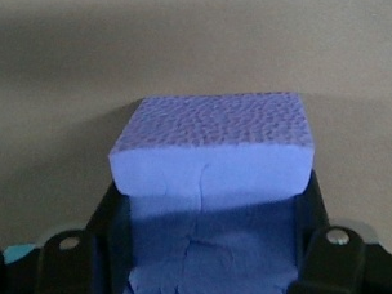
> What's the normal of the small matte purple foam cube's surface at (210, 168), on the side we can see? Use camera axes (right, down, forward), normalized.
(-0.08, 0.36, -0.93)
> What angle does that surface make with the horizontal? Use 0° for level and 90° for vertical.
2 degrees
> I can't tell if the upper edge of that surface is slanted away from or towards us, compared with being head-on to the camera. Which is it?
towards us
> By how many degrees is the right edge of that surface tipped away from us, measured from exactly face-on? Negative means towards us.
-3
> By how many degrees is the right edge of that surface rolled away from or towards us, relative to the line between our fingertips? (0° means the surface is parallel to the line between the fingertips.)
0 degrees
